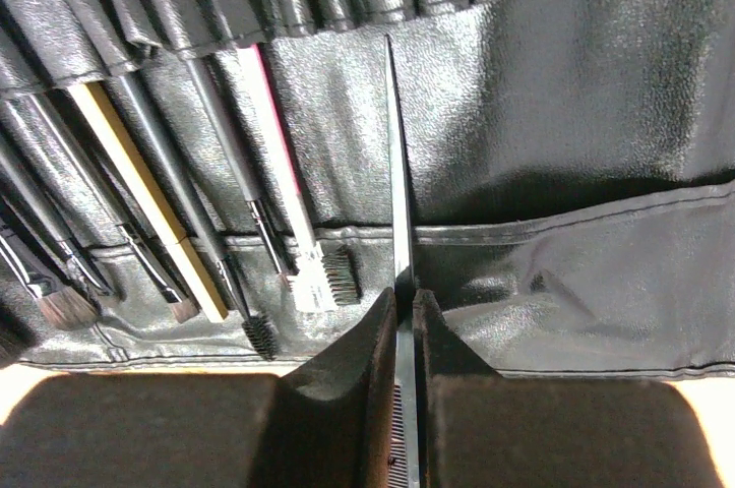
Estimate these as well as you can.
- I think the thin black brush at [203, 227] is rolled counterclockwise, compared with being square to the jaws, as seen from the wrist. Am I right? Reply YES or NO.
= YES
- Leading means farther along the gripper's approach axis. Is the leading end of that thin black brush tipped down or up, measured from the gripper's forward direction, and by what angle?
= Up by 71°
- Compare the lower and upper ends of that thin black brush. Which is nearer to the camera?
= Upper
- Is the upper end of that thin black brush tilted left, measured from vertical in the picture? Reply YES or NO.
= YES
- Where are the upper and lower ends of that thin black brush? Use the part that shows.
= [125, 74] and [271, 359]
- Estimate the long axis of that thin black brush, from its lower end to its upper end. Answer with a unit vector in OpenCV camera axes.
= [-0.26, -0.84, -0.48]
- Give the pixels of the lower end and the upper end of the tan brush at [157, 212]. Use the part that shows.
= [221, 321] and [83, 83]
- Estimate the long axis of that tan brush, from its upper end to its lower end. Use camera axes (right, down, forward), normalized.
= [0.26, 0.83, 0.48]
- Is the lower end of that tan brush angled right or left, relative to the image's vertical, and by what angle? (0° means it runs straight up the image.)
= Right by 30°
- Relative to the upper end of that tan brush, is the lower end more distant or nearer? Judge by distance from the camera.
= More distant
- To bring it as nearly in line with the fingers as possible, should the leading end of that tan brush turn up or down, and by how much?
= Turn it down by 72°
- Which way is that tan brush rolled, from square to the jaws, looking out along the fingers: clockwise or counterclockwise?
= Counterclockwise
